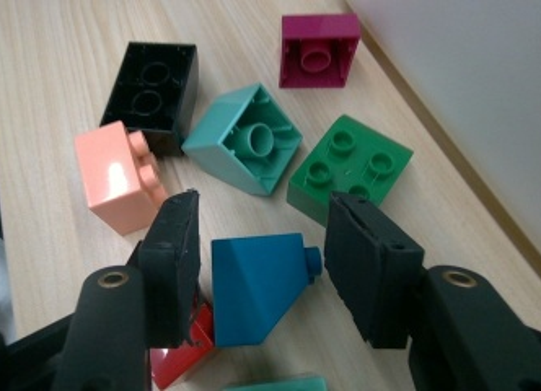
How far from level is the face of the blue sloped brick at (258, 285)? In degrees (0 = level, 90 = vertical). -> 2 deg
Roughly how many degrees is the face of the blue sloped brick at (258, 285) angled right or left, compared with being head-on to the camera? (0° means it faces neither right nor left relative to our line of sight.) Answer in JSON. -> {"direction": "right", "degrees": 1}
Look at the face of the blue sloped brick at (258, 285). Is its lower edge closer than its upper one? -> Yes
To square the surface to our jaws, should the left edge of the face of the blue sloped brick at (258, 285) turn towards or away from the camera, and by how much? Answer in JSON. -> {"turn": "towards", "degrees": 3}
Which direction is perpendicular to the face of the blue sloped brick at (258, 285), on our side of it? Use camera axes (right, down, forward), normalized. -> x=0.05, y=-0.40, z=-0.92
